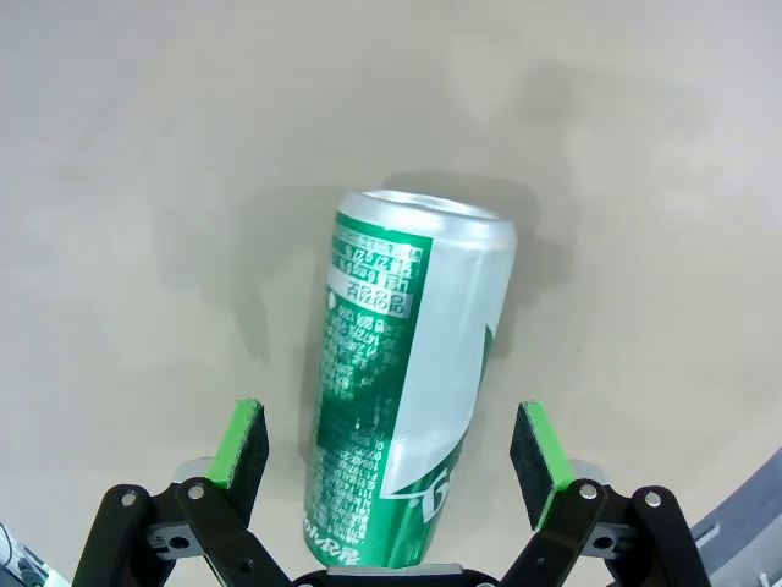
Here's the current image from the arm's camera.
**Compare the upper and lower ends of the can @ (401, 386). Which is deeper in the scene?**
Lower.

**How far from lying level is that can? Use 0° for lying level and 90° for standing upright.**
1 degree.

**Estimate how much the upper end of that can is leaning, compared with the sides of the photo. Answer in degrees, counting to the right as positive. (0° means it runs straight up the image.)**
13

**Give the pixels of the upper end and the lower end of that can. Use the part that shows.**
(441, 198) and (358, 573)

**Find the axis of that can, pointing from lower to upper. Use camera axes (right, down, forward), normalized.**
[0.18, -0.94, -0.28]

